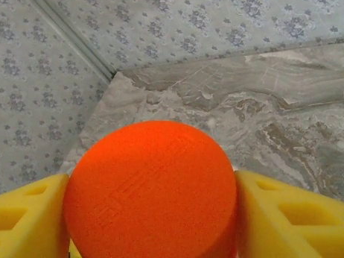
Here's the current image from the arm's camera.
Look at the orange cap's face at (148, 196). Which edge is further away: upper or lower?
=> The upper edge
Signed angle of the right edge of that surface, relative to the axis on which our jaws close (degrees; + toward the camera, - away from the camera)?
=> 7
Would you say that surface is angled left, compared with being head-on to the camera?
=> Yes
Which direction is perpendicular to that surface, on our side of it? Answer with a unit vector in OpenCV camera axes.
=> (-0.07, -0.59, -0.80)
